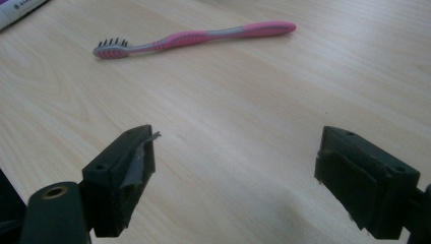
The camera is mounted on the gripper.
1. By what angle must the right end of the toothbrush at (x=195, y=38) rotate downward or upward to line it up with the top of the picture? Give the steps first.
Ends: right (x=295, y=24); left (x=93, y=54)
Result: turn it downward by 9°
